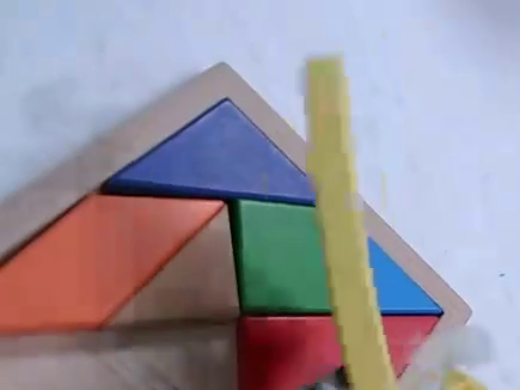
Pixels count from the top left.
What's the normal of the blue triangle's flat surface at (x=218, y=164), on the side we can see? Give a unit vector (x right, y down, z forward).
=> x=0.30, y=-0.42, z=-0.86
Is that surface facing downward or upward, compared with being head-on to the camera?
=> Up.
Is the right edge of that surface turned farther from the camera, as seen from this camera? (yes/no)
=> Yes.
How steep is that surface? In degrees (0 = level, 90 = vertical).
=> 2°.
